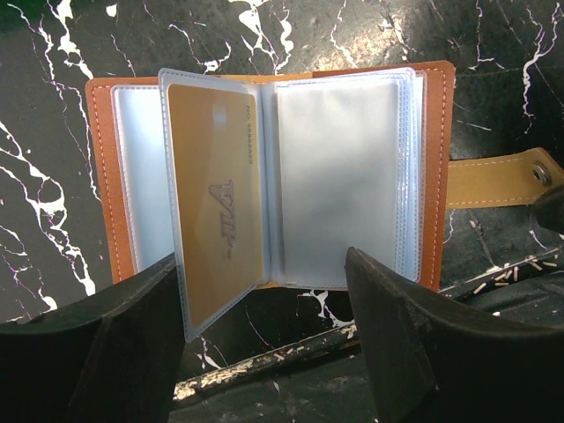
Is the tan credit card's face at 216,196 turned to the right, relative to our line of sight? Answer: Yes.
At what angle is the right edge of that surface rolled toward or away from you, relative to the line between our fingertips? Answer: Away from me by 62 degrees.
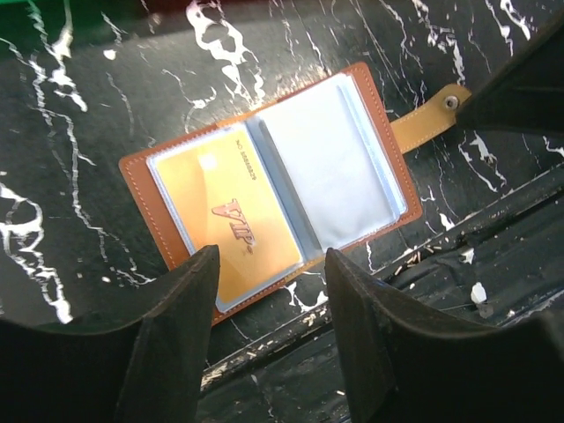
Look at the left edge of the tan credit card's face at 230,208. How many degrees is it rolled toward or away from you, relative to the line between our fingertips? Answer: Toward me by 11 degrees.
